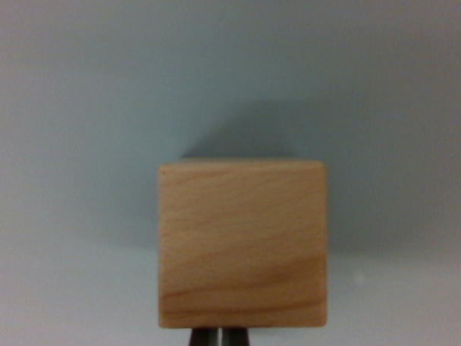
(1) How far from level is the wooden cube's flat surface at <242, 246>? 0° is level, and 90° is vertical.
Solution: 1 degree.
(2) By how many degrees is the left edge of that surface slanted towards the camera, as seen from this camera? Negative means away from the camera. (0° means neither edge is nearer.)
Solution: 1
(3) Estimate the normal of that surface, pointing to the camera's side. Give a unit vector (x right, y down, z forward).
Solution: (0.00, 0.04, -1.00)
